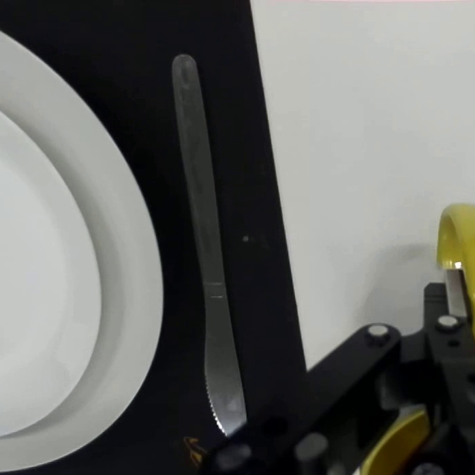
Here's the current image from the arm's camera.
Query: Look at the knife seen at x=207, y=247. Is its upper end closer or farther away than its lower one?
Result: Closer.
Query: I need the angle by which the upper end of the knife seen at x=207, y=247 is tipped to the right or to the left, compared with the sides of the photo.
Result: 7° to the left.
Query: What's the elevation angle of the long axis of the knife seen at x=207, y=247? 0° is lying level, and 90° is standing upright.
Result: 0°.
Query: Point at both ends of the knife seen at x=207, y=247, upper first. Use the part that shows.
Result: x=184, y=54 and x=230, y=436
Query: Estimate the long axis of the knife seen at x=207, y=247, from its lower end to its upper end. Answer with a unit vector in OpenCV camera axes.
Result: x=-0.09, y=-0.97, z=-0.23
